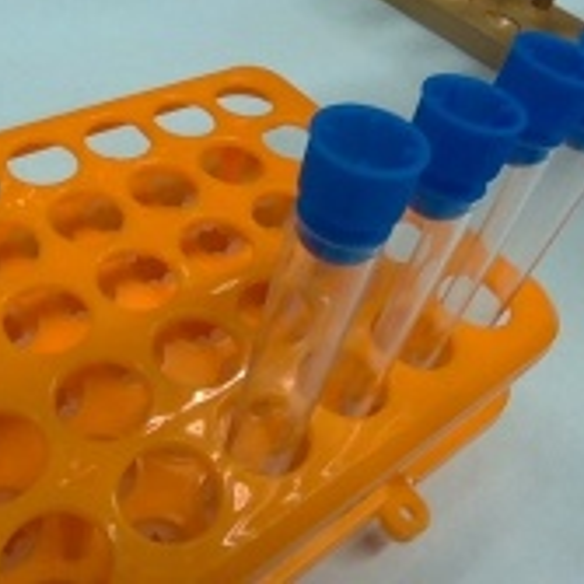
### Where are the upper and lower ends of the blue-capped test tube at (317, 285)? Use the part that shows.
(382, 111) and (249, 466)

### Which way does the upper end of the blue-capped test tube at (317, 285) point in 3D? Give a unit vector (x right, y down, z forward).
[0.22, -0.63, -0.74]

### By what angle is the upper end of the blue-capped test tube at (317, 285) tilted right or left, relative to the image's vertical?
Right by 21°.

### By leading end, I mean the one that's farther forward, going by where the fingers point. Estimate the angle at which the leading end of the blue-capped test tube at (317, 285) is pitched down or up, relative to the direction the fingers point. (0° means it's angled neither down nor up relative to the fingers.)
Down by 66°.

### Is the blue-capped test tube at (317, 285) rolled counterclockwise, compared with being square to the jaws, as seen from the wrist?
No.

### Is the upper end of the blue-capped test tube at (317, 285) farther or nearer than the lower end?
Nearer.

